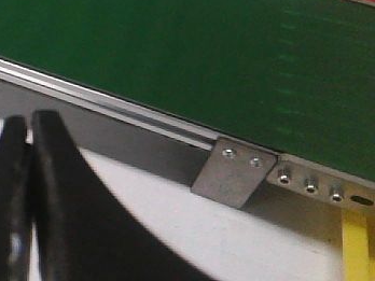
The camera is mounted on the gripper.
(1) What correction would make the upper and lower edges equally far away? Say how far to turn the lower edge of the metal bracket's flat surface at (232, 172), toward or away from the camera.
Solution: Turn it toward the camera by 58 degrees
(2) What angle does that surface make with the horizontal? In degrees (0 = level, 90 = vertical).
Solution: 89 degrees
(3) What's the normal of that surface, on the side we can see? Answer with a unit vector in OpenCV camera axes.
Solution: [-0.17, 0.81, -0.56]
